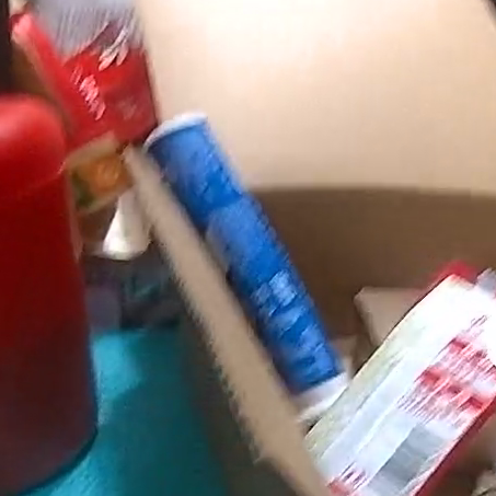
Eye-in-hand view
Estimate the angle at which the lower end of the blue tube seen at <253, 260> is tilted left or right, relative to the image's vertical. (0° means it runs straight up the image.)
30° right
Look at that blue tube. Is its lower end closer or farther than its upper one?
closer
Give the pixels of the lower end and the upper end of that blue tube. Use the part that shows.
<333, 404> and <167, 121>
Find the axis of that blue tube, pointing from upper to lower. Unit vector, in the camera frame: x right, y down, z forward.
x=0.48, y=0.86, z=-0.18
